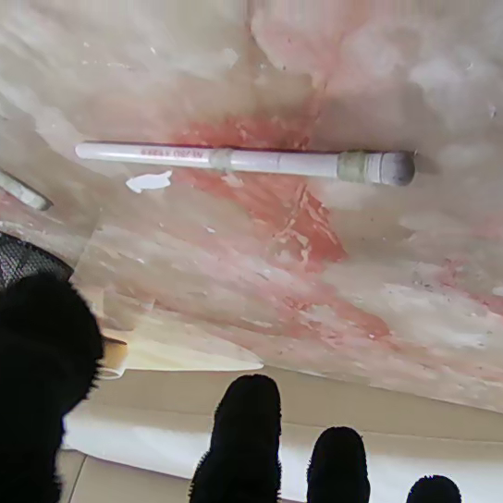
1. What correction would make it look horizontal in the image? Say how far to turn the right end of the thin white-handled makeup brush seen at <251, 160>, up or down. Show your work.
Ends: right <414, 171>; left <75, 149>
Result: turn it 4° up
